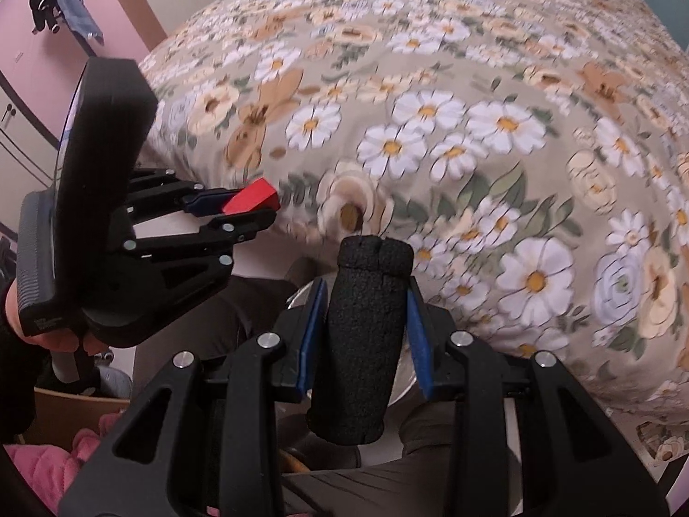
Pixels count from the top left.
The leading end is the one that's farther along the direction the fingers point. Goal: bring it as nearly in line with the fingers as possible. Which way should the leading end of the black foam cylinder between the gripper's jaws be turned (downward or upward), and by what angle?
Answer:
Turn it 54° down
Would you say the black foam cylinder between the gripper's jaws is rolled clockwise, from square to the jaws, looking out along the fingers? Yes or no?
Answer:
Yes
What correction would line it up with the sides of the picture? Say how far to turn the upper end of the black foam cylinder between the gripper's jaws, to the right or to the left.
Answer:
Turn it 10° left
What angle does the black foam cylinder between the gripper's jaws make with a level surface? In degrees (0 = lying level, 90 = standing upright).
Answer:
6°
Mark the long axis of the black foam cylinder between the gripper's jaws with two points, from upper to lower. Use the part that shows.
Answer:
(379, 236) and (342, 446)
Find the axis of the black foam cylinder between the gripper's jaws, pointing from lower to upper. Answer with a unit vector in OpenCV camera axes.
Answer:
(0.19, -0.96, 0.21)
